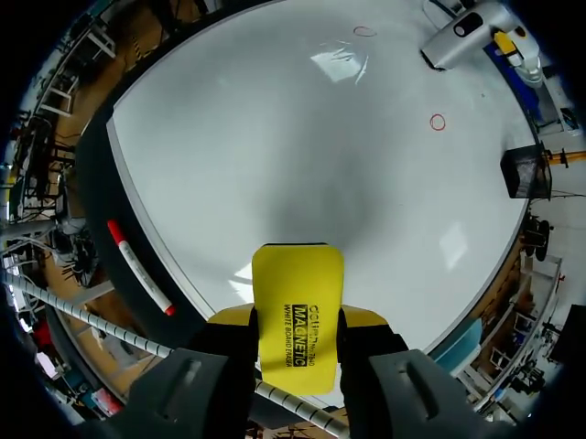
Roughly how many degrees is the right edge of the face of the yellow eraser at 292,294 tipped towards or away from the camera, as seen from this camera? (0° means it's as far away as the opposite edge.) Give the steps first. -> Normal (right, down, forward): (-0.03, -0.14, -0.99)
Result: 2 degrees towards.
